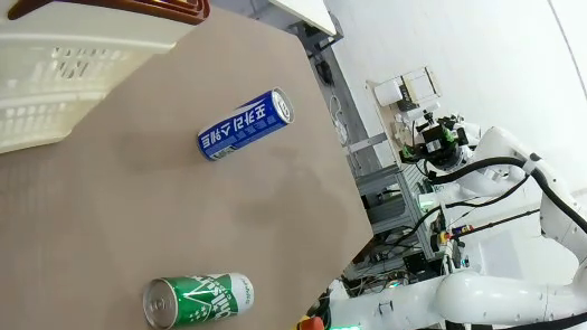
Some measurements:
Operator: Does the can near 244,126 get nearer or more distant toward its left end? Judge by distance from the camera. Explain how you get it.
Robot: Ends: left 200,150; right 290,103
Axis, right to left (right, down, forward): x=-0.85, y=0.36, z=0.39
Result: More distant
